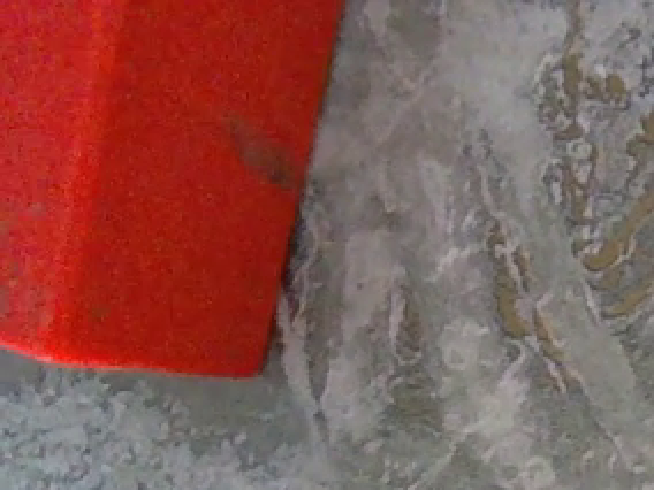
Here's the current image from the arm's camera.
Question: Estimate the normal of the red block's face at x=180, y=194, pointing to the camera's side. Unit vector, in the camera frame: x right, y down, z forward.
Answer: (0.76, 0.22, -0.61)

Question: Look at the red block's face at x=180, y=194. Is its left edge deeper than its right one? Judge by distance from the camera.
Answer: no

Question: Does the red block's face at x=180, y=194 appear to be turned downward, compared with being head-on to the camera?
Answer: yes

